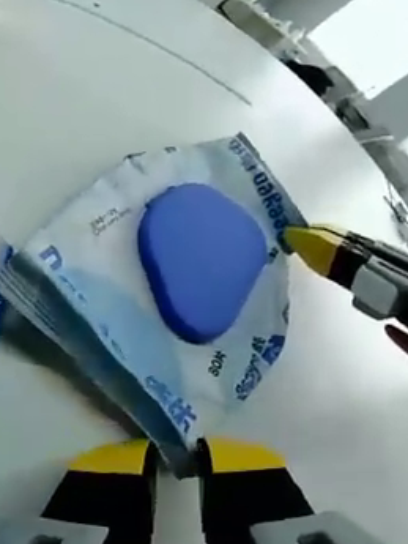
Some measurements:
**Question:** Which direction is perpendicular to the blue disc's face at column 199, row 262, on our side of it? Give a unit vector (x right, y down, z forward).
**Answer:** (0.67, -0.38, -0.63)

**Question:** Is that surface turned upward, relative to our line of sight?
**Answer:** yep

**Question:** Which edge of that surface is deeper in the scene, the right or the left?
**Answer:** right

